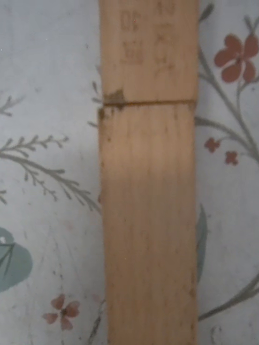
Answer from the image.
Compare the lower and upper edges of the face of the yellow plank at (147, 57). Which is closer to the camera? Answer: the lower edge
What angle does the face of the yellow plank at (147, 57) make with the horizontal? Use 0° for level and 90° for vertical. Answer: 4°
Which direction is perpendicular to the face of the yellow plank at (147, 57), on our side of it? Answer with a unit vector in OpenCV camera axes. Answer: x=-0.05, y=-0.22, z=-0.97
